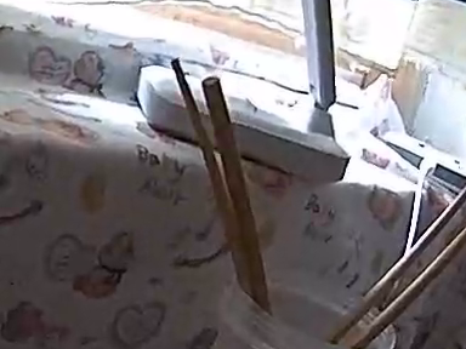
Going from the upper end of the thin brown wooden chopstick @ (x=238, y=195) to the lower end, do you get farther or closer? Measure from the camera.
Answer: Farther
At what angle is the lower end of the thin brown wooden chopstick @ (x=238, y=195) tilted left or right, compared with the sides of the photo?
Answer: 13 degrees right
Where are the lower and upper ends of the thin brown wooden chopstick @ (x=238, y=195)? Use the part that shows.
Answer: (x=263, y=314) and (x=207, y=77)
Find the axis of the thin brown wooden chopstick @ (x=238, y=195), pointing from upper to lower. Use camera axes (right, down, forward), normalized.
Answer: [0.23, 0.84, 0.48]
